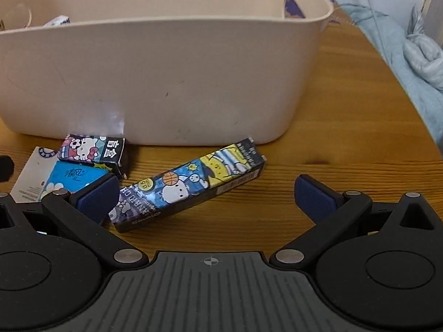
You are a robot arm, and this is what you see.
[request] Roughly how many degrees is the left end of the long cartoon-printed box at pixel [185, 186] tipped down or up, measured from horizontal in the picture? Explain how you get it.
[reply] Ends: left [108, 215]; right [261, 153]
Result: 22° down
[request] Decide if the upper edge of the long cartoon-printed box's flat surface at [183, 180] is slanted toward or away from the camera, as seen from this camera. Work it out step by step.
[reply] Normal (right, down, forward): x=0.08, y=-0.51, z=-0.86
Result: away from the camera
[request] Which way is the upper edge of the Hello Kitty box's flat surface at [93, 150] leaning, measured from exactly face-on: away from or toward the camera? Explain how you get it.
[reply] Normal (right, down, forward): x=0.05, y=-0.54, z=-0.84
Result: away from the camera
